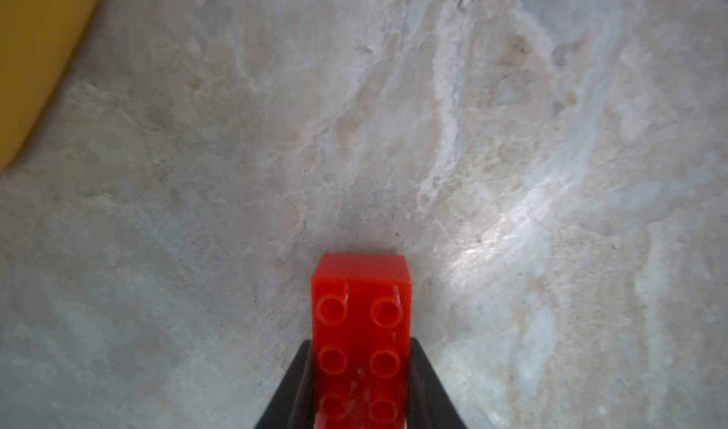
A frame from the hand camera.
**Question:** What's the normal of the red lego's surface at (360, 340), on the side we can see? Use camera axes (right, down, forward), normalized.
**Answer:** (-0.03, 0.14, -0.99)

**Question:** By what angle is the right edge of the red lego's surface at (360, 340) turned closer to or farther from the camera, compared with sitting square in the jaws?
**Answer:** closer by 4°

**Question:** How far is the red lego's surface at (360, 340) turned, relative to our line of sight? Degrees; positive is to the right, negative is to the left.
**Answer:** -3

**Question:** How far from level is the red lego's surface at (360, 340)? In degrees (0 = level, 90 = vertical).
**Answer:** 4°

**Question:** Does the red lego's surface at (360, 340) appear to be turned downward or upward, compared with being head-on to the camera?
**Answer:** down

